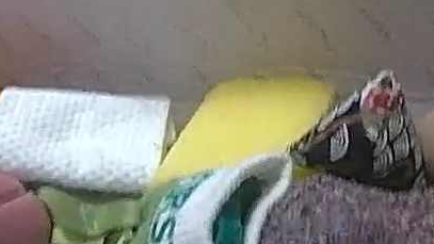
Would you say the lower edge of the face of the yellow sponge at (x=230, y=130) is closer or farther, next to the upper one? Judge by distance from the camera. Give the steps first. Normal (right, down, forward): x=-0.36, y=-0.76, z=-0.54
Result: Closer.
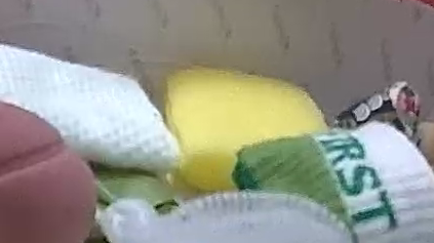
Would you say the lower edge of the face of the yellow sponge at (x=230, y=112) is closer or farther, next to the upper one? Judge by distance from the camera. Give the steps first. Normal (right, down, forward): x=0.05, y=-0.86, z=-0.50
Result: Closer.
